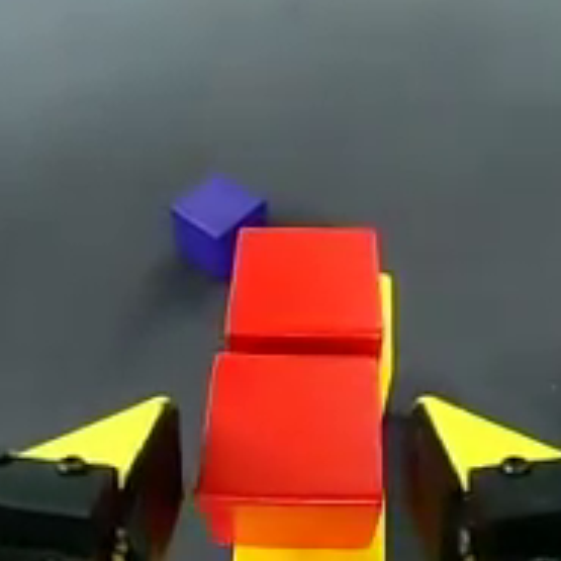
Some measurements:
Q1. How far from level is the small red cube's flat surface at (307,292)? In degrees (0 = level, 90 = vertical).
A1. 1°

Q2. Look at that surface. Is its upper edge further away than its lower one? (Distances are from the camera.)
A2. Yes

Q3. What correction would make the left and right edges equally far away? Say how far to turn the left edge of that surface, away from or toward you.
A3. Turn it 2° toward me

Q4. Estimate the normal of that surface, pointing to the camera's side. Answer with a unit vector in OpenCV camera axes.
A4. (-0.06, -0.65, -0.76)

